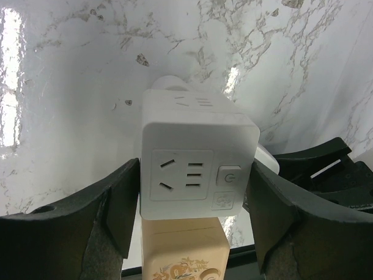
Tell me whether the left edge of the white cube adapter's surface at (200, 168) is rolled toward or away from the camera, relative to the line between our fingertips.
toward the camera
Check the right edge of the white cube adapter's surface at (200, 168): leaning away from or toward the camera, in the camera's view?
away from the camera
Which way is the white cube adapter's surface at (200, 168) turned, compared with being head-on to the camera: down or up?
down
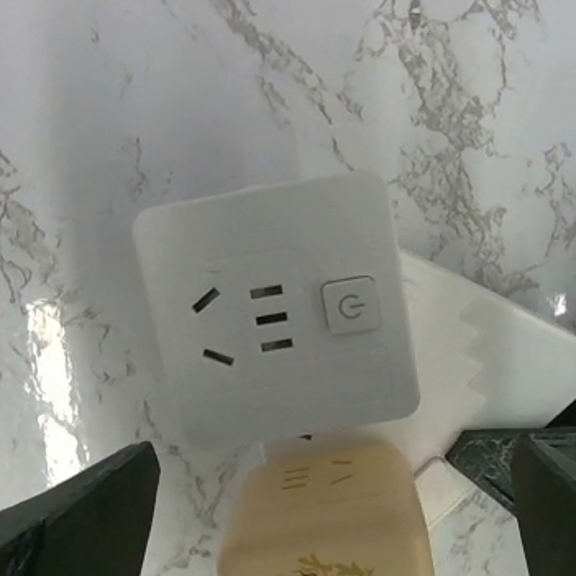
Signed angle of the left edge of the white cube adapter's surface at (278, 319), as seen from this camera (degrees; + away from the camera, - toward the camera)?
4
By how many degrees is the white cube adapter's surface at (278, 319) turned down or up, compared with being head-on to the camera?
9 degrees down
